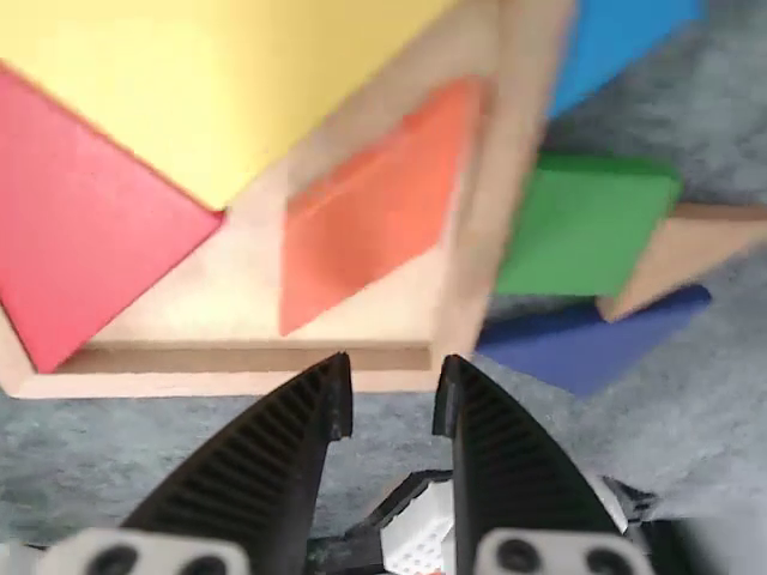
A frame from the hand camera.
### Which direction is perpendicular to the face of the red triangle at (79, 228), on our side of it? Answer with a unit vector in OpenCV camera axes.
x=0.08, y=0.67, z=-0.74

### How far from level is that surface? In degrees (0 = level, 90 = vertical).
2°

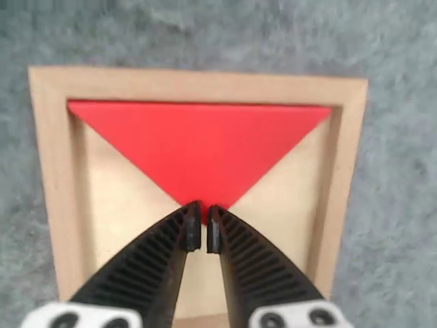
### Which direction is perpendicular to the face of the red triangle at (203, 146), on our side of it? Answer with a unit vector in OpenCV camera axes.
x=0.20, y=0.33, z=-0.92

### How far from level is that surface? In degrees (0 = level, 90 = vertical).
2°

